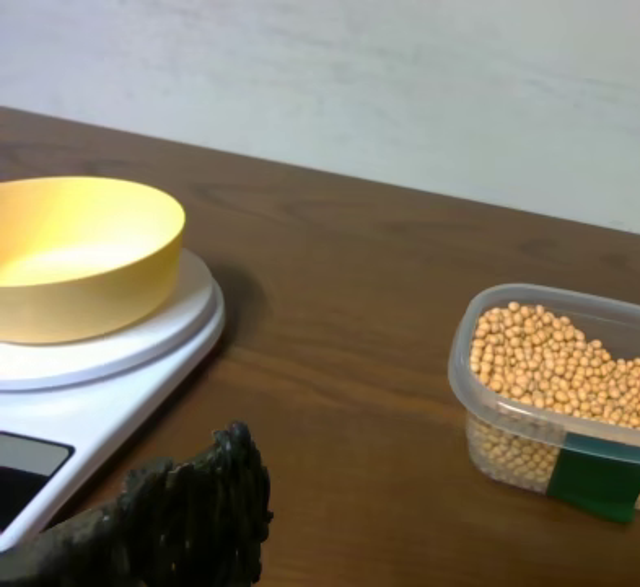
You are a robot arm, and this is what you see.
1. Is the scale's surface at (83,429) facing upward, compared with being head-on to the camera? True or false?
true
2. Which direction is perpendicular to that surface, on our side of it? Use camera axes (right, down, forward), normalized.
(-0.03, -0.80, -0.60)
